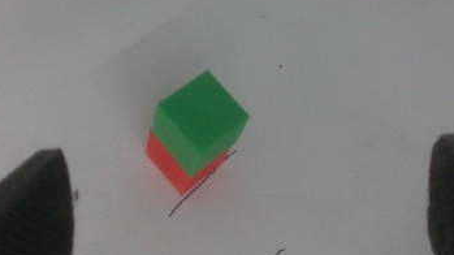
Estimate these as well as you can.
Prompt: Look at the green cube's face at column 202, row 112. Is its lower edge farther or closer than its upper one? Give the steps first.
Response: Normal (right, down, forward): (0.15, -0.36, -0.92)
Result: Closer.

